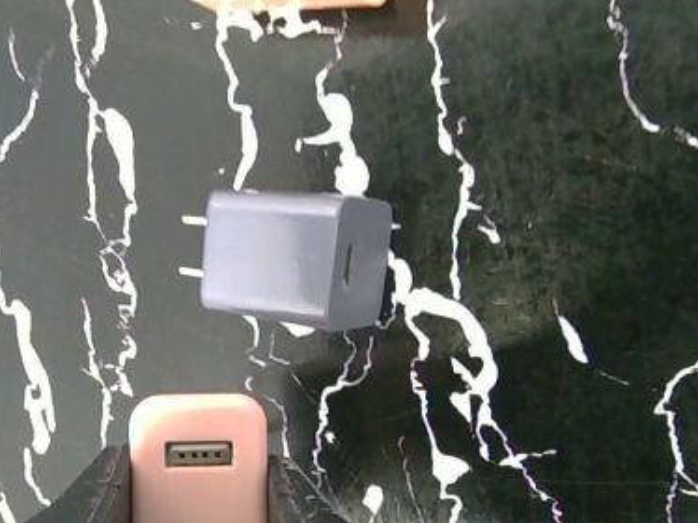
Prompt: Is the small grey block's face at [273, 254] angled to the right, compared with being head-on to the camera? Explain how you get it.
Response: Normal (right, down, forward): [-0.42, -0.03, -0.91]
Result: No.

